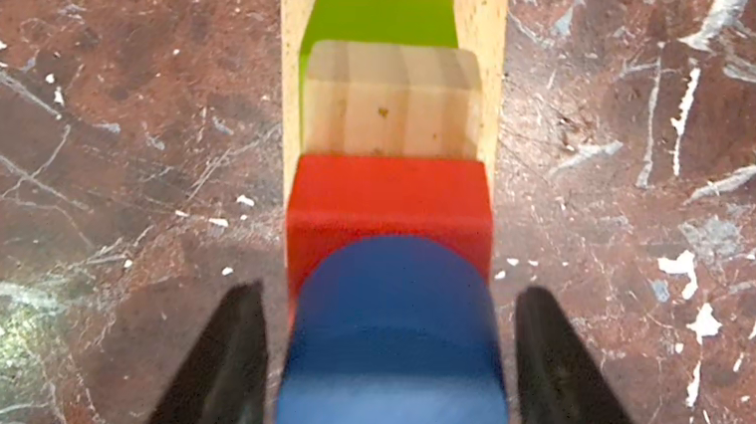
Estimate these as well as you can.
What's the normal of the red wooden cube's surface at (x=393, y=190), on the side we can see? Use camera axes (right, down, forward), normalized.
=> [0.04, -0.66, -0.75]
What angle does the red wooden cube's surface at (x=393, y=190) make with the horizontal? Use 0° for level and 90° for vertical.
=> 80°
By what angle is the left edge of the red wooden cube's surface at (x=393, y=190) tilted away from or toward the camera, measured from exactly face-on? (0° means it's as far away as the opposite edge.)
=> Toward the camera by 4°
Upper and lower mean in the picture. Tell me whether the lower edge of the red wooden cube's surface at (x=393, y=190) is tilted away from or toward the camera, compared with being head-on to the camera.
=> Toward the camera
